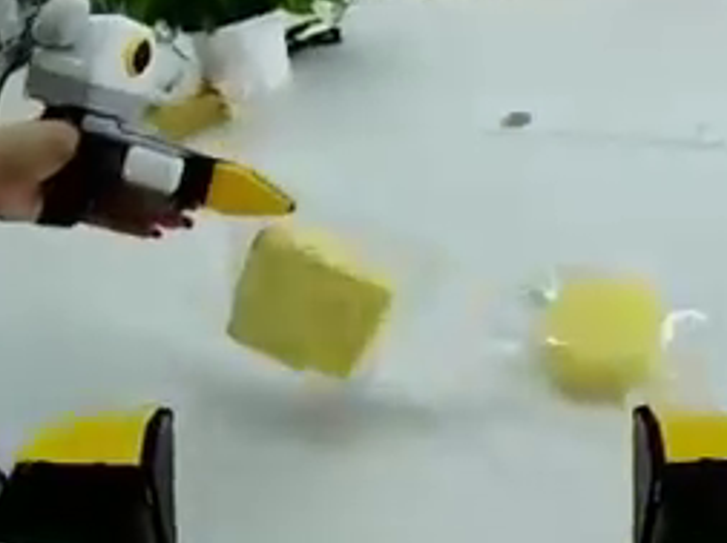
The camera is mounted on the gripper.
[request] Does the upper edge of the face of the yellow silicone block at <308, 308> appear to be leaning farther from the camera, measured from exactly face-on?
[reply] No
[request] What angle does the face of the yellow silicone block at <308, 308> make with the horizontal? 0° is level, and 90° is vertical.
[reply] 74°
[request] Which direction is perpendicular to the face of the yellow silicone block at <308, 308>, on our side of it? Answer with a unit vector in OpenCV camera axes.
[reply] [-0.11, 0.41, -0.91]
